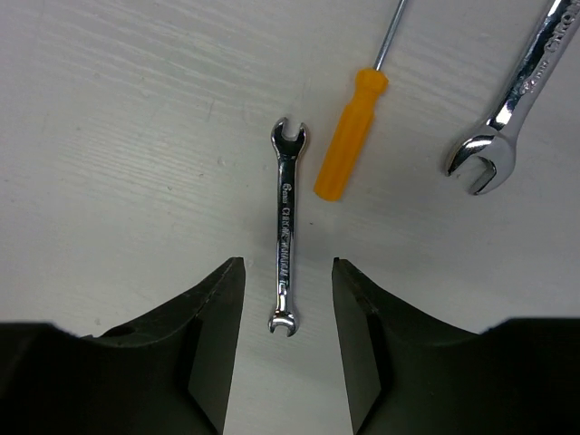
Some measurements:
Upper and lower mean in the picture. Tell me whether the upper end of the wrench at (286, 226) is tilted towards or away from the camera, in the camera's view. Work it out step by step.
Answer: Ends: upper (289, 118); lower (282, 336)
Axis, lower to upper (right, down, forward): [0.03, -0.89, -0.45]
Result: towards
